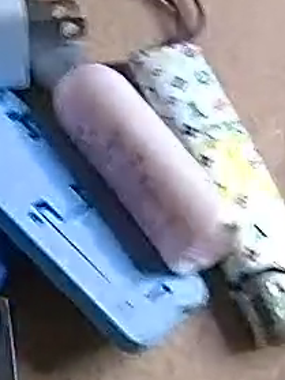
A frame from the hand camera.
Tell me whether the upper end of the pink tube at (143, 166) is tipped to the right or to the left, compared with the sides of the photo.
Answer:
Left.
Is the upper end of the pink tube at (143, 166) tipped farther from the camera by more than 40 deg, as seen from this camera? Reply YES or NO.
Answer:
NO
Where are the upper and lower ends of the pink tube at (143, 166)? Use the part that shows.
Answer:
(68, 72) and (215, 264)
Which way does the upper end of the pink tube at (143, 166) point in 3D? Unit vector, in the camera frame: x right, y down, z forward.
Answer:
x=-0.56, y=-0.75, z=0.35
